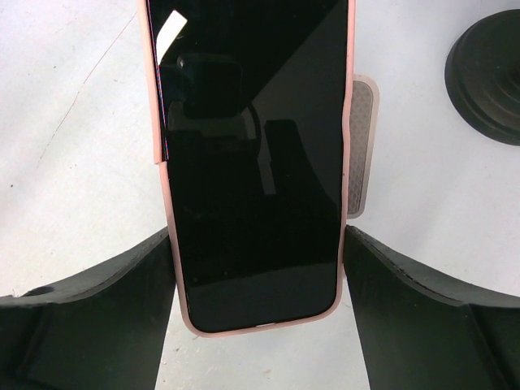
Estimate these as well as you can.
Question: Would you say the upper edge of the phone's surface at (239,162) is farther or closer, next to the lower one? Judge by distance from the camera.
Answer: Closer

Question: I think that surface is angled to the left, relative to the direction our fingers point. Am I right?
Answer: No

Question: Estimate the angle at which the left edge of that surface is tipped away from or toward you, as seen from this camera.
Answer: Toward by 4°

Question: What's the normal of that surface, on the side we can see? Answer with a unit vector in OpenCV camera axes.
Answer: x=0.13, y=0.25, z=-0.96

